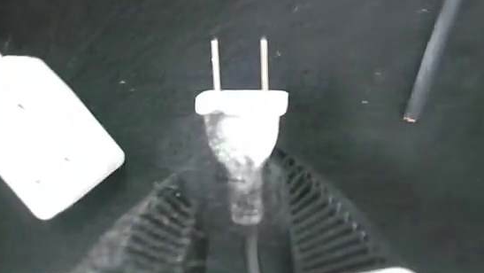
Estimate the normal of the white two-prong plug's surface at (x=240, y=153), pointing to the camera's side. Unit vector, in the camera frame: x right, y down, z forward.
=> [-0.04, 0.16, -0.99]
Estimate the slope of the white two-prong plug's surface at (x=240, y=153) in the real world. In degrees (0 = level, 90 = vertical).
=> 3 degrees
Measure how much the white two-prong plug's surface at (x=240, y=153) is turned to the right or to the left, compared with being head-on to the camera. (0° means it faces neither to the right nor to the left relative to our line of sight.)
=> 3 degrees to the left
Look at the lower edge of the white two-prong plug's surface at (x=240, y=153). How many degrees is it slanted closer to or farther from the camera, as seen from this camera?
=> 12 degrees farther from the camera
